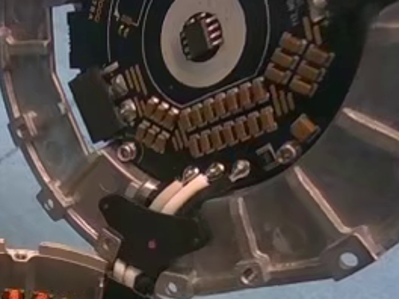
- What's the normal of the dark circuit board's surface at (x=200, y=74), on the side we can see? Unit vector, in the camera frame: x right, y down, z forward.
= (-0.45, 0.26, -0.85)
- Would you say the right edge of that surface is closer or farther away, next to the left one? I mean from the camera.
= closer
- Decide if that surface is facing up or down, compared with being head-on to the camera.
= down
